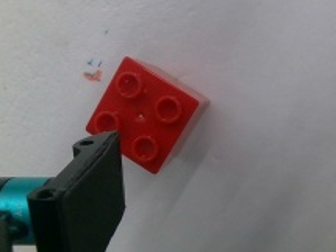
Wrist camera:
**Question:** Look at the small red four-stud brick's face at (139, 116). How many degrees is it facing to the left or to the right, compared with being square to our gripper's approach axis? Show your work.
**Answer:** Normal (right, down, forward): [-0.21, 0.03, -0.98]
Fingers: [0.11, -0.29, 0.95]
Result: left by 6 degrees

